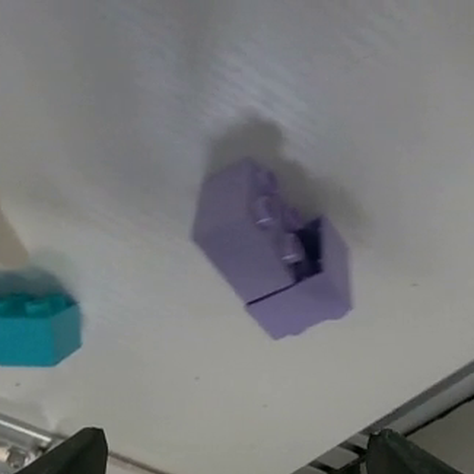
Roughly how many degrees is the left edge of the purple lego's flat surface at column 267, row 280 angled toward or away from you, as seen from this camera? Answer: 1 degree away from me
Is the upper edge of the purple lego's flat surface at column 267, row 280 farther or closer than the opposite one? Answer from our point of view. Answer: closer
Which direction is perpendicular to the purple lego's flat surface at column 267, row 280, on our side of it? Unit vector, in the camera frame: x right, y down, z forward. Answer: (-0.06, 0.57, -0.82)
